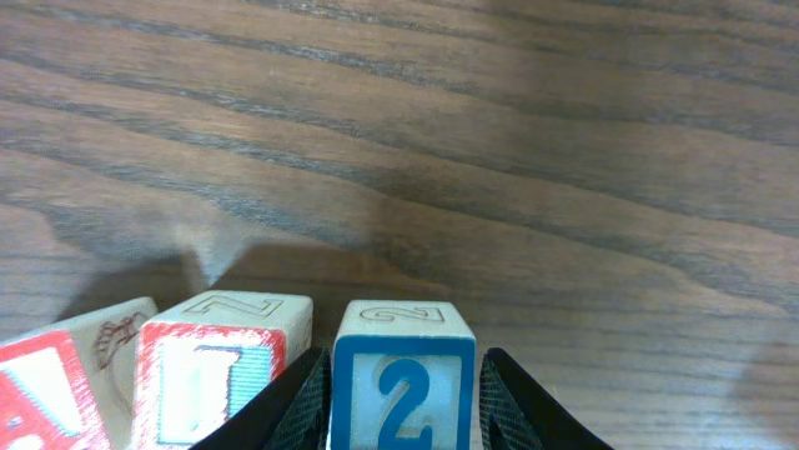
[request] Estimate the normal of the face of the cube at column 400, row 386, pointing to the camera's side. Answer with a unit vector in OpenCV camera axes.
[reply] (0.05, 0.04, -1.00)
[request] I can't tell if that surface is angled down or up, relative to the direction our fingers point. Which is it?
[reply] Up
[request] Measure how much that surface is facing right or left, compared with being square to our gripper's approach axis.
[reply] 4 degrees right
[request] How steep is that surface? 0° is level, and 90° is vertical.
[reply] 1 degree
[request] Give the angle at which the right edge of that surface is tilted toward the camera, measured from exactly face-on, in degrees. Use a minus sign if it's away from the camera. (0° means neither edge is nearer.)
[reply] -3
